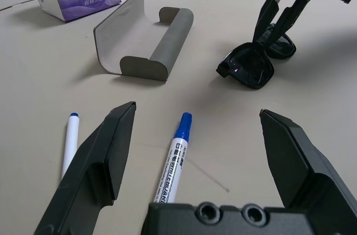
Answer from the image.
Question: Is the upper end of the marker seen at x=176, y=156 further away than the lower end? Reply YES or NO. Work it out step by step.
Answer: Ends: upper x=188, y=113; lower x=163, y=204
Axis, lower to upper (right, down, forward): (0.23, -0.73, 0.64)
Result: YES

